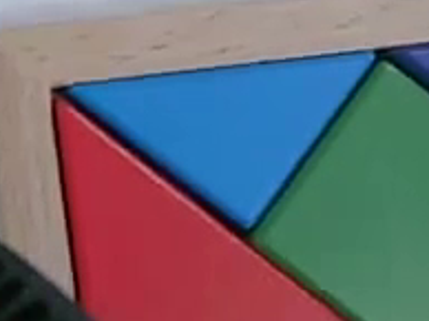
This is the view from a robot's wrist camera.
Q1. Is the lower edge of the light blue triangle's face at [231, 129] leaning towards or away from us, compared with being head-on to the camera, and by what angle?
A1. Towards by 4 degrees.

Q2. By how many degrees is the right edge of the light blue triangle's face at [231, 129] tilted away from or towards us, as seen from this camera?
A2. Away by 18 degrees.

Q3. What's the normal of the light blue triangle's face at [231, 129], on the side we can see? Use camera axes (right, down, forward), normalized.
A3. [0.29, -0.03, -0.96]

